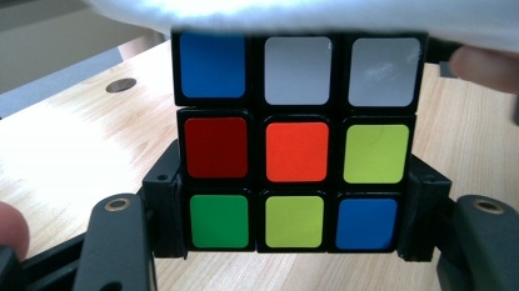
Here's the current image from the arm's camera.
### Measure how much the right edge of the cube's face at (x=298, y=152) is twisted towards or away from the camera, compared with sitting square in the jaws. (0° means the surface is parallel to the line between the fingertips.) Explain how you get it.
Normal (right, down, forward): x=0.00, y=0.28, z=-0.96
Line between the fingertips: x=1.00, y=0.00, z=0.02
Result: 1° towards the camera

